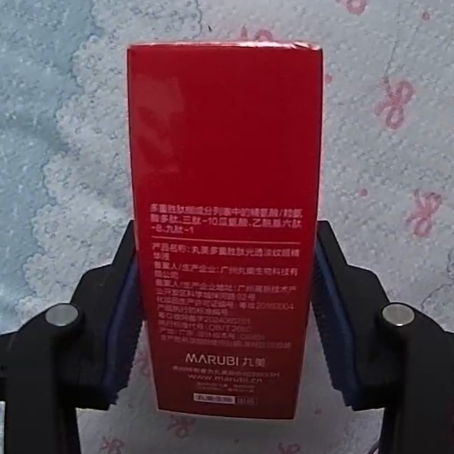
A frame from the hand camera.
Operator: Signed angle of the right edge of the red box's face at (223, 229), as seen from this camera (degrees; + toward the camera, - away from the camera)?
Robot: 7
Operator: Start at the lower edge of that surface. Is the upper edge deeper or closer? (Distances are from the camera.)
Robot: Closer.
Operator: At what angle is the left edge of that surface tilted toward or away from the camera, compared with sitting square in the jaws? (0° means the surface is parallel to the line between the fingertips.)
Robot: 6 degrees away from the camera.
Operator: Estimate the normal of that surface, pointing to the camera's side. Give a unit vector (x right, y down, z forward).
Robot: [-0.10, 0.40, -0.91]
